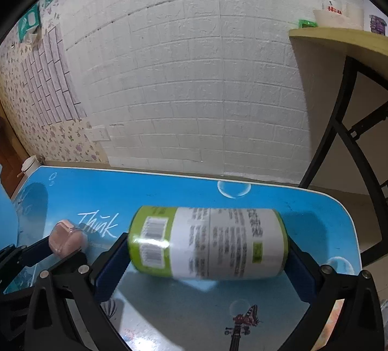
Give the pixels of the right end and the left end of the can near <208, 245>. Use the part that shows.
<288, 248> and <128, 232>
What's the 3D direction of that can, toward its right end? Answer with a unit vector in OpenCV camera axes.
x=0.99, y=0.08, z=-0.14
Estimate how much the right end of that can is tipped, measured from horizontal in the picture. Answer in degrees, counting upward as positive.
-6
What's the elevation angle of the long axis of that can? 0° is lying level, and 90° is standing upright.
3°
